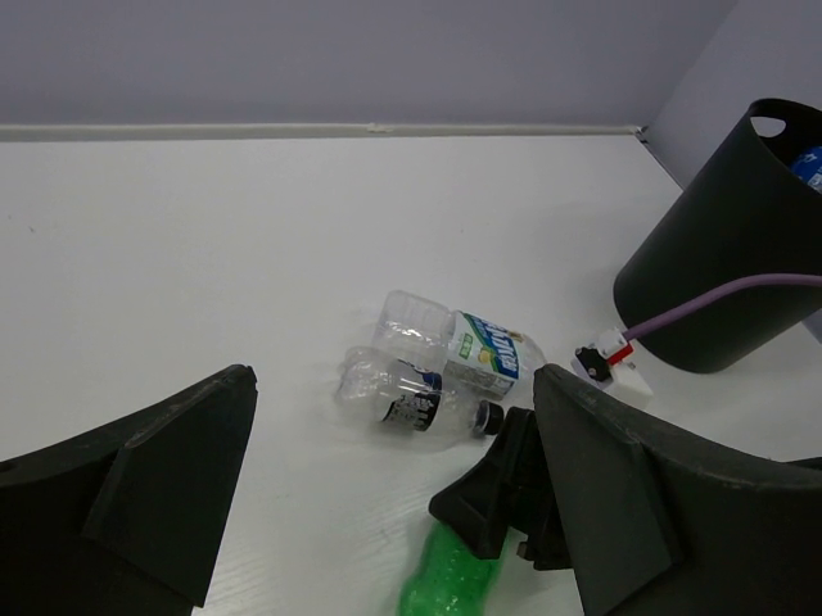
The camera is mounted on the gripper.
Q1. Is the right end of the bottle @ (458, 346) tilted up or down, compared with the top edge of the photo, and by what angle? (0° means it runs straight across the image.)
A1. Down by 24°

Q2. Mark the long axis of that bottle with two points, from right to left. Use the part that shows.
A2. (537, 382) and (381, 311)

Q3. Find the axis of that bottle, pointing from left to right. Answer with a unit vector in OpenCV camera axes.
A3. [0.91, 0.41, -0.01]

